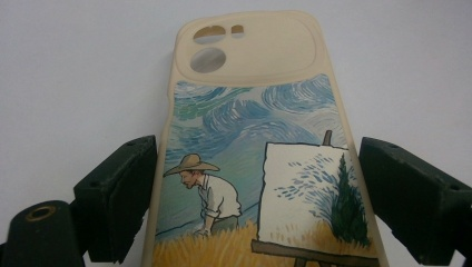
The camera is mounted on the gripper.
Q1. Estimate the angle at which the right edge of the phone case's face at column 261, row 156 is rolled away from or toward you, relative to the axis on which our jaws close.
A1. 1° toward me

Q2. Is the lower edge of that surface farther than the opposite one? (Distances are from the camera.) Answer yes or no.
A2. no

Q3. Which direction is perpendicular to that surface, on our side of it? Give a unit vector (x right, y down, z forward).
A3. [-0.02, -0.51, -0.86]

